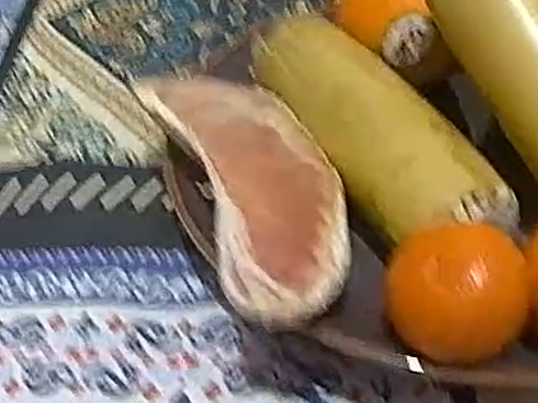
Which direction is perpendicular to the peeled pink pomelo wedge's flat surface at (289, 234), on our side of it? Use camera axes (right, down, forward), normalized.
(0.41, -0.72, -0.57)
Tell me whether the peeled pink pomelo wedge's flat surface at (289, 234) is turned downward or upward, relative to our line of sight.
up
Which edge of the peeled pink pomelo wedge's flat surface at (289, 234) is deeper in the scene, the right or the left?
right
